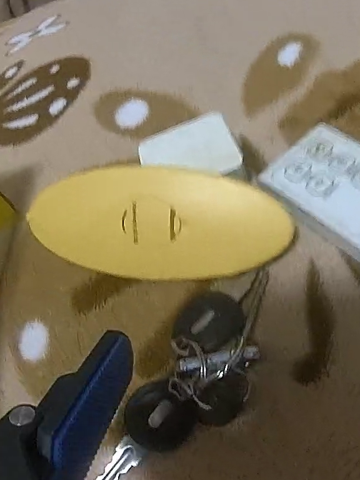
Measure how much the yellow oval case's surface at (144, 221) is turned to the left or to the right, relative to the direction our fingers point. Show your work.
Normal (right, down, forward): x=-0.23, y=0.13, z=-0.96
Fingers: x=0.21, y=-0.28, z=0.94
Result: left by 1°
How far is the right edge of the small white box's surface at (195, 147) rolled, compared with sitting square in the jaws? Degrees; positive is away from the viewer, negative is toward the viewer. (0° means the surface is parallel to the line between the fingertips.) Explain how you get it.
Normal (right, down, forward): x=-0.29, y=-0.49, z=-0.82
Line between the fingertips: x=0.98, y=0.01, z=-0.22
Result: -6
